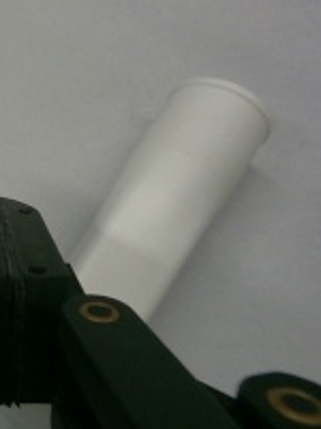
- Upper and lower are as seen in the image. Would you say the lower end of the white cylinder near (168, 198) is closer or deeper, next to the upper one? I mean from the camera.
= Closer
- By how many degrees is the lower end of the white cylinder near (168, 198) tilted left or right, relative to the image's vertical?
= 30 deg left
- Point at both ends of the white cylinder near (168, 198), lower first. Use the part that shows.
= (107, 302) and (234, 84)
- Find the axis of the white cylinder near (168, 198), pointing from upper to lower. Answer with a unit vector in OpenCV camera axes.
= x=-0.46, y=0.84, z=-0.28
